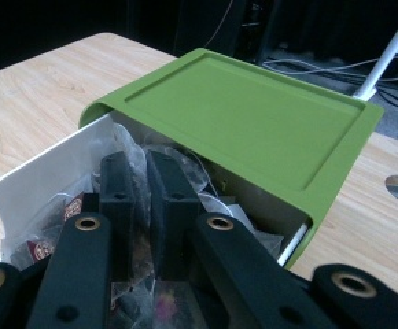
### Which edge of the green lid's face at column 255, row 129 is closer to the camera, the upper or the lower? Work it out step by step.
Normal (right, down, forward): x=0.19, y=-0.75, z=-0.64
Result: lower

